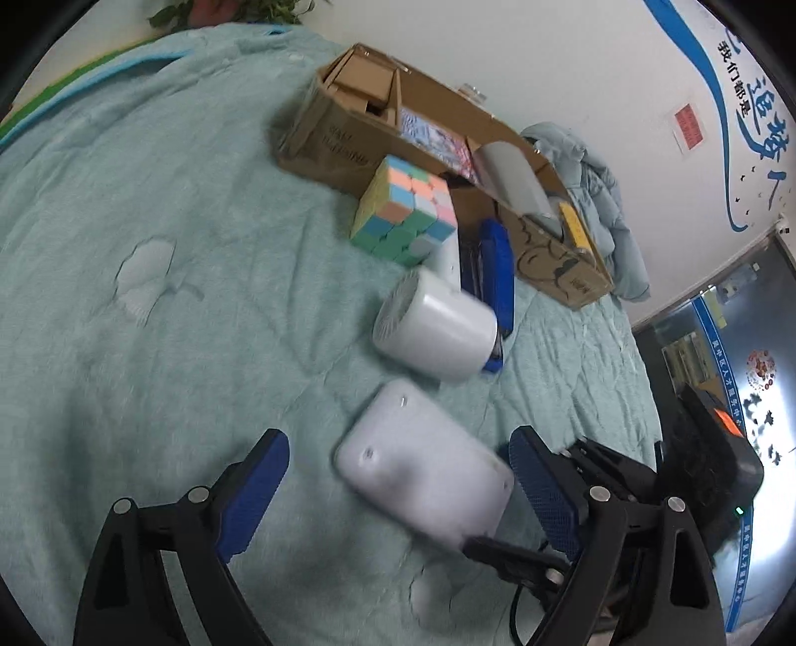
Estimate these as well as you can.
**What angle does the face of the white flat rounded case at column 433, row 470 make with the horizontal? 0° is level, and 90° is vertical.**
5 deg

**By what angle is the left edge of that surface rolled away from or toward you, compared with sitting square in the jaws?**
25 deg toward

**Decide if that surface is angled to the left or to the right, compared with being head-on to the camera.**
right

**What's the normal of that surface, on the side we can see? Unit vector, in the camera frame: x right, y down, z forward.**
(0.44, -0.49, -0.75)

